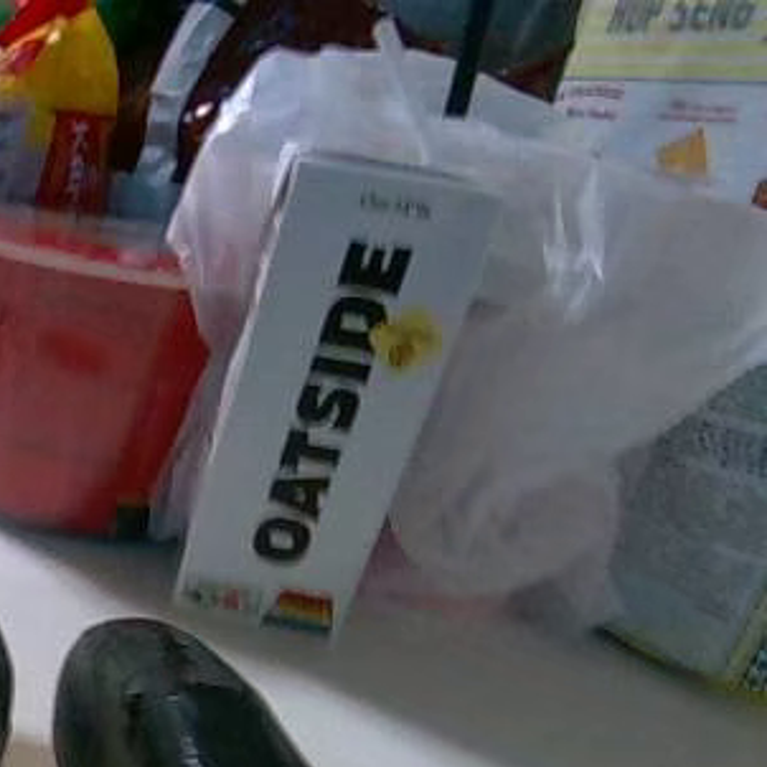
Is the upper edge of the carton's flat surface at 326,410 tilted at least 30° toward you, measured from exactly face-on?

nope

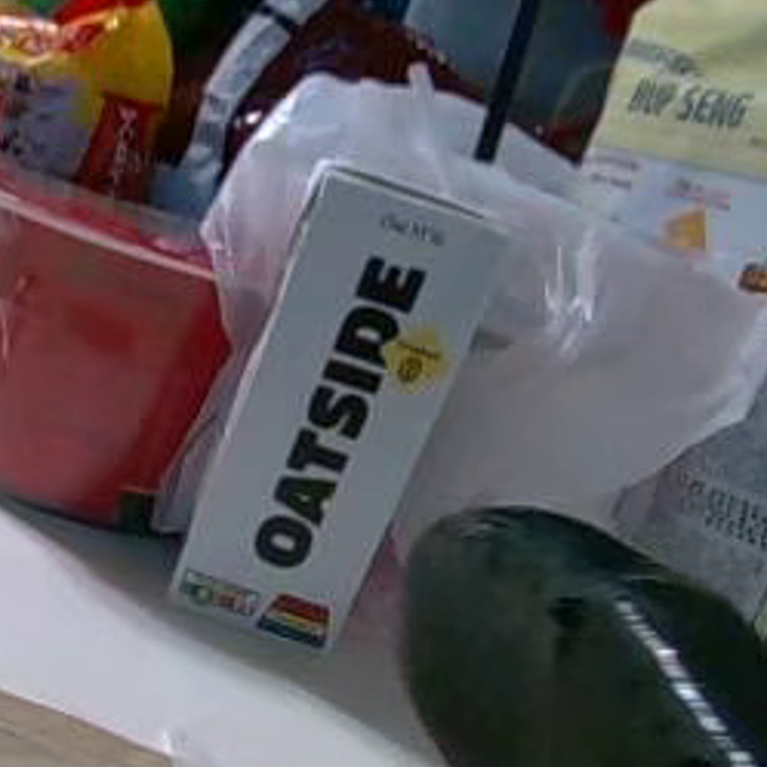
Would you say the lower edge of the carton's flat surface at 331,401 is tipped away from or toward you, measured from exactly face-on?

away

